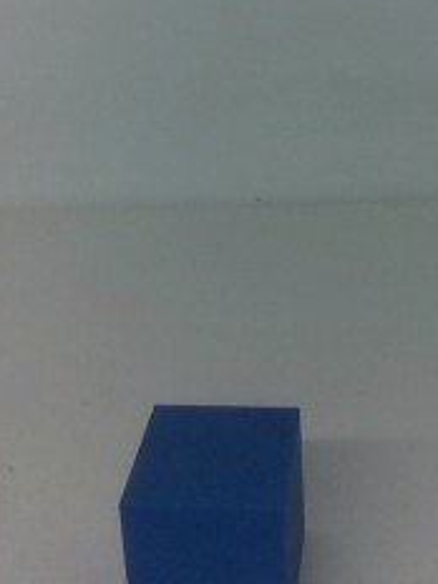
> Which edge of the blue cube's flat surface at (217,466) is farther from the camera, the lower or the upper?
Upper.
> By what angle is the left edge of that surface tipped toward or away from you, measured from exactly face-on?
Away by 6°.
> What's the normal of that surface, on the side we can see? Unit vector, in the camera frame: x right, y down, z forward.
[-0.06, -0.87, -0.50]
